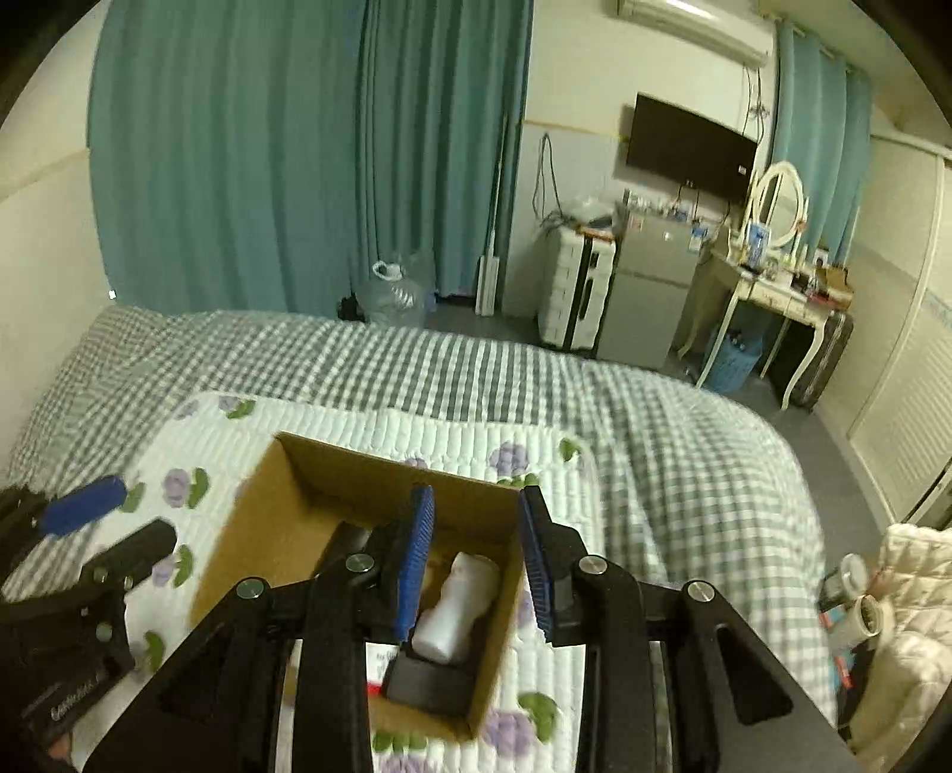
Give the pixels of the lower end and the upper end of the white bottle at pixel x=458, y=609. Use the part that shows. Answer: x=428, y=660 and x=486, y=557
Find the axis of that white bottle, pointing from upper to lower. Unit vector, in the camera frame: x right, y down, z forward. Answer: (-0.41, 0.48, -0.78)
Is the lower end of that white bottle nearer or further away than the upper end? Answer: nearer
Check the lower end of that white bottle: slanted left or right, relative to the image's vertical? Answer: left
